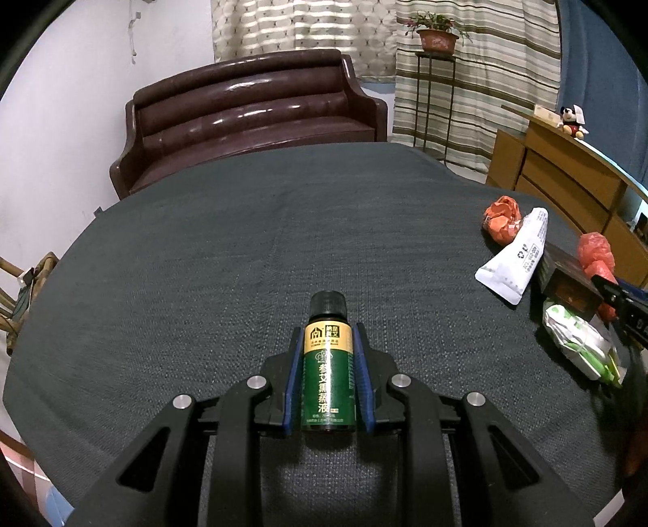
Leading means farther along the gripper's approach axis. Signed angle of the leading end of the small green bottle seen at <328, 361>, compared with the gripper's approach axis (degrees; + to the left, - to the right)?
0
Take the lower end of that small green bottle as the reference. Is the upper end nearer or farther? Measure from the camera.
farther
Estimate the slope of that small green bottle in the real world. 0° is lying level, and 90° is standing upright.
7°
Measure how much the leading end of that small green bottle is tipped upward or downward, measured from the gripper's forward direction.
36° up
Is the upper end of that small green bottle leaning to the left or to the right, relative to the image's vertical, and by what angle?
0°
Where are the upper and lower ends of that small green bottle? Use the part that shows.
<328, 291> and <328, 431>
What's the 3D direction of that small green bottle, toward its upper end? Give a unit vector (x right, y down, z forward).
x=0.01, y=-0.76, z=0.65
